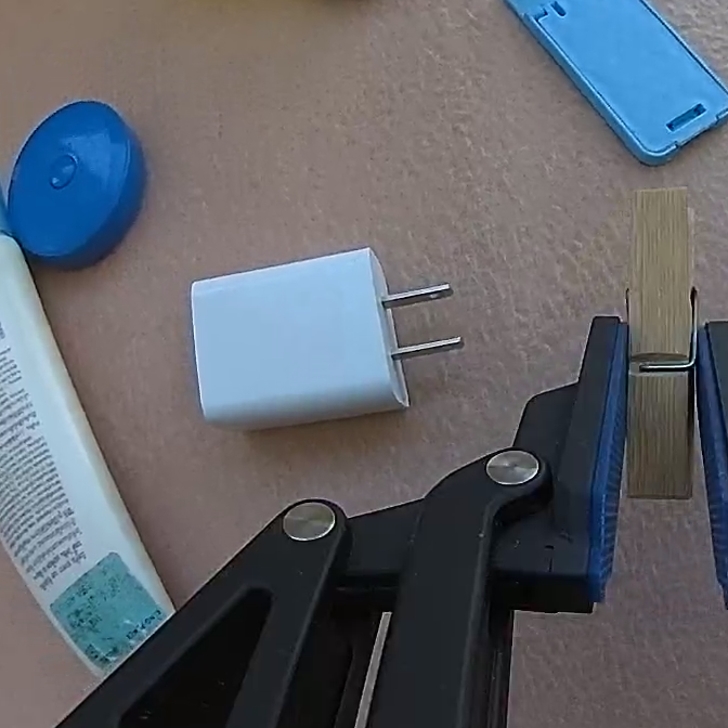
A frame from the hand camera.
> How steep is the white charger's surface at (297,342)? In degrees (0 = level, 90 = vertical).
2 deg
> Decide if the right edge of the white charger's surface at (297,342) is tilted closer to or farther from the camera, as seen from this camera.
closer
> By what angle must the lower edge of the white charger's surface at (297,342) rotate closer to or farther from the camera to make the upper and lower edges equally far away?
turn it 11 deg farther from the camera
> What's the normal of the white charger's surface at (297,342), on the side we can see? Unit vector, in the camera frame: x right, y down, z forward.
x=-0.22, y=-0.15, z=-0.96
